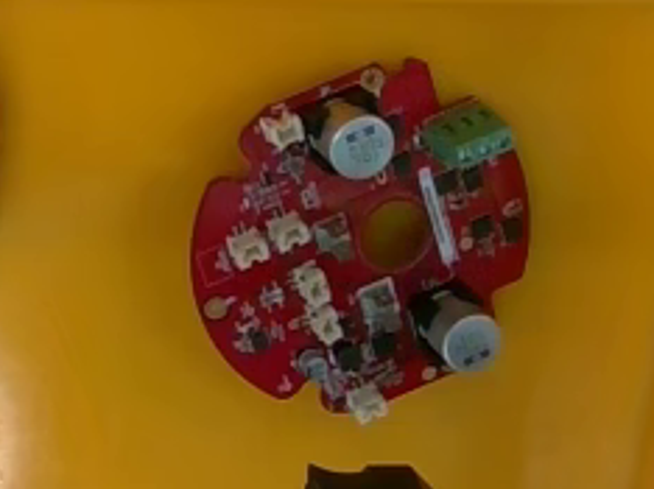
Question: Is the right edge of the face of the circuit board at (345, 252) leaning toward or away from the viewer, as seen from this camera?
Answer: Away

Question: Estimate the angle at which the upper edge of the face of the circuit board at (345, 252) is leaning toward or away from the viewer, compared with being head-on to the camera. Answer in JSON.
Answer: {"direction": "toward", "degrees": 26}

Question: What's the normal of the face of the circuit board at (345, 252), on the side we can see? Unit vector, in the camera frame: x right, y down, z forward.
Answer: (0.38, 0.39, -0.84)

